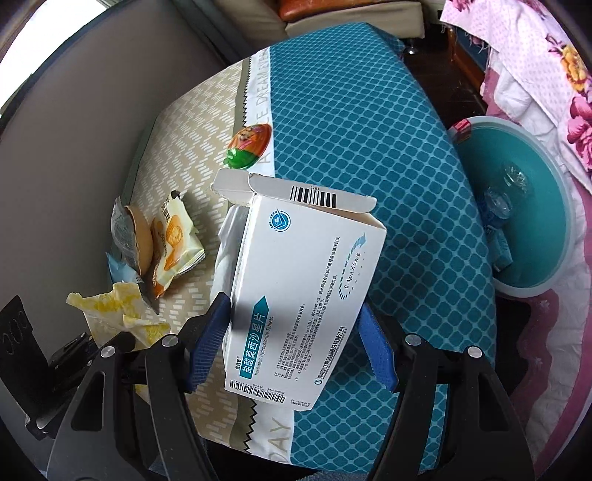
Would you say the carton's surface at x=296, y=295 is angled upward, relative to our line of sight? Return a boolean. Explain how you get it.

Normal (right, down, forward): [-0.06, 0.17, -0.98]
Result: False

